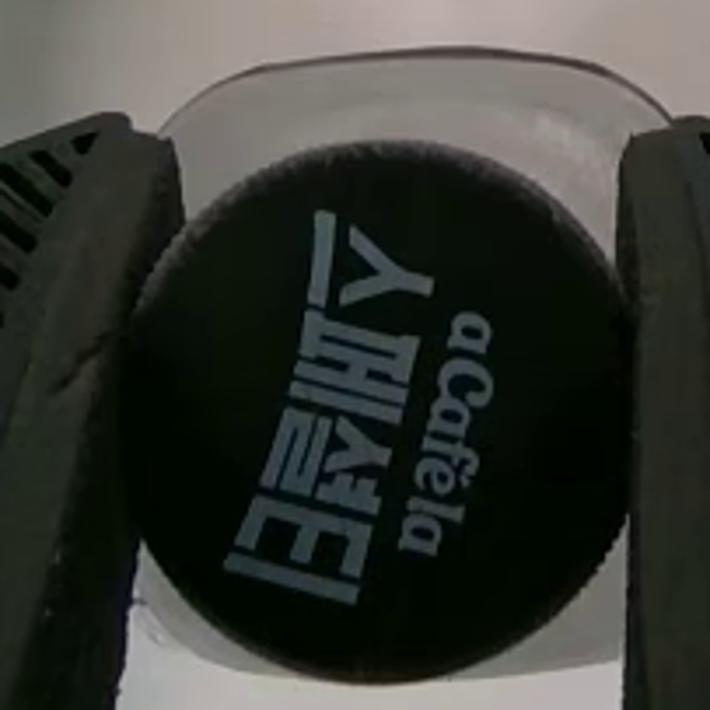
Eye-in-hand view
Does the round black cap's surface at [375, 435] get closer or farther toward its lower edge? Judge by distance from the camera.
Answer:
Farther
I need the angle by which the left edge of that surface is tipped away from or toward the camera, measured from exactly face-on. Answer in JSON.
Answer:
{"direction": "away", "degrees": 4}
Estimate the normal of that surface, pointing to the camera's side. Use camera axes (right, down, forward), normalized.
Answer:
[-0.09, 0.12, -0.99]
